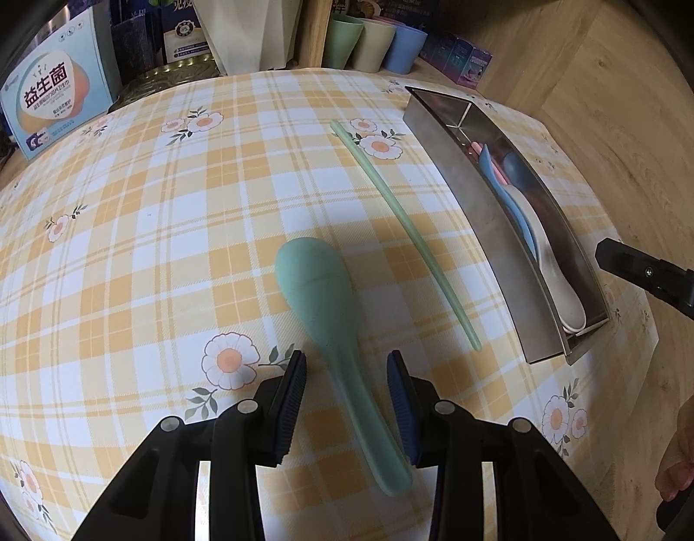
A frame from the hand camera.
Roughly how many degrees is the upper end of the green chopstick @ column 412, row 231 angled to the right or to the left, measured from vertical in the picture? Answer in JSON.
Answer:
{"direction": "left", "degrees": 33}
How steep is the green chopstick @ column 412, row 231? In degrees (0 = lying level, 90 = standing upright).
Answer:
0 deg
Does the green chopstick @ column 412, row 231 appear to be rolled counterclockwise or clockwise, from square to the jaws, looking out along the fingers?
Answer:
CCW
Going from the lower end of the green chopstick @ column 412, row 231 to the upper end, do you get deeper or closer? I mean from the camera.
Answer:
Deeper
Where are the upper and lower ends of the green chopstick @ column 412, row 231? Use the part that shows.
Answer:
column 332, row 122 and column 479, row 350
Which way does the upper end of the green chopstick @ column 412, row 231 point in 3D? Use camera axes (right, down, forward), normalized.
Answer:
(-0.42, -0.83, 0.35)
